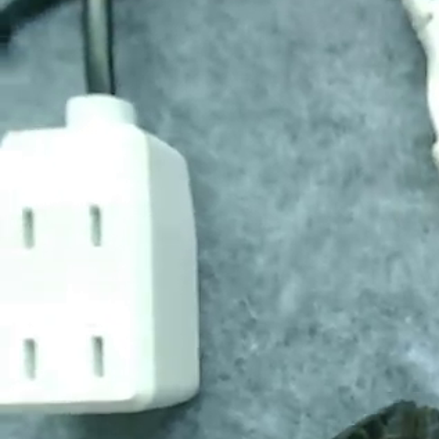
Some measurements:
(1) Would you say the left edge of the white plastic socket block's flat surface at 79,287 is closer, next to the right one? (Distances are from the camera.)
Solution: No
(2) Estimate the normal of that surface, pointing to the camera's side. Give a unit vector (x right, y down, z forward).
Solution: [-0.38, -0.18, -0.91]
